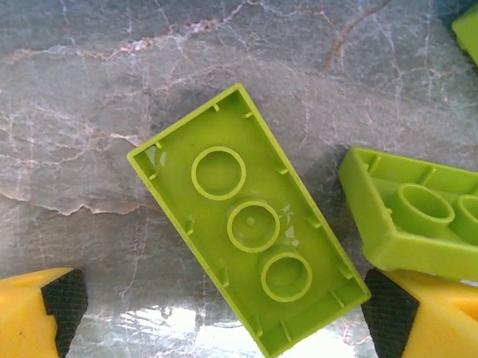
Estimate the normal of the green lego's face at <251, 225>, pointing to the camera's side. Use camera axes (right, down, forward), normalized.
x=0.08, y=0.14, z=-0.99
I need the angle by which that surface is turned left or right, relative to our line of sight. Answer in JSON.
{"direction": "right", "degrees": 7}
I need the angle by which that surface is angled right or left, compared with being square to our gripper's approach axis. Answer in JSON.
{"direction": "right", "degrees": 2}
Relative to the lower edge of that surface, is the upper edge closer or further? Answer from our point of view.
Closer
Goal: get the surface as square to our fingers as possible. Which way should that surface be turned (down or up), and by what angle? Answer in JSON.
{"turn": "down", "degrees": 21}
